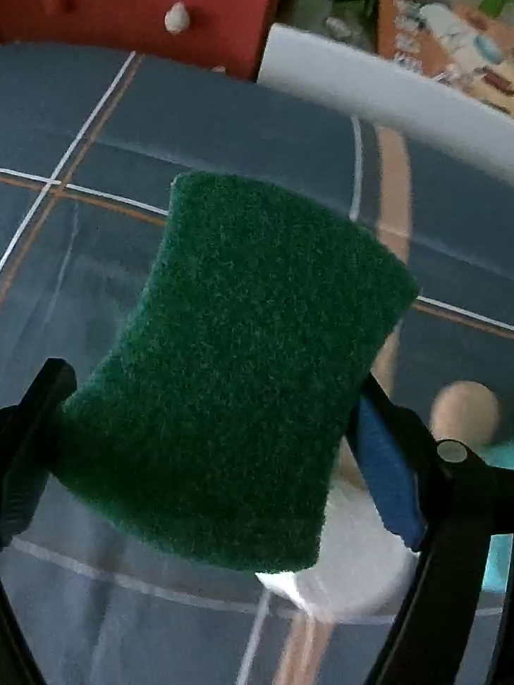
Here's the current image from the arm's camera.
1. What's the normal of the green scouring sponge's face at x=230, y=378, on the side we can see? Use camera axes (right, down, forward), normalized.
x=0.17, y=-0.17, z=-0.97
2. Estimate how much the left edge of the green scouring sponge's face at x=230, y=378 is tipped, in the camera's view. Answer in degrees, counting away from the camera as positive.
-7
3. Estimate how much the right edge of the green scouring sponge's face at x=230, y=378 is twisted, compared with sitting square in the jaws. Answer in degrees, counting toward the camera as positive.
-2
